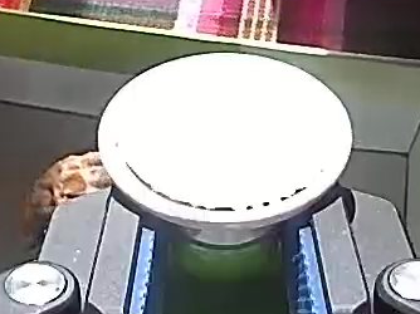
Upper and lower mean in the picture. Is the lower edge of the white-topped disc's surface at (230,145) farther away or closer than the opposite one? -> Closer
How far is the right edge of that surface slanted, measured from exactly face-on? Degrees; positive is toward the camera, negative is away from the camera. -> 0
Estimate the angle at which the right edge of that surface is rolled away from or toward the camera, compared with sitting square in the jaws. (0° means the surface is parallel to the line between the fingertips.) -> 1° toward the camera
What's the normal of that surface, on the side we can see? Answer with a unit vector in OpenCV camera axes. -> (-0.02, -0.68, -0.74)
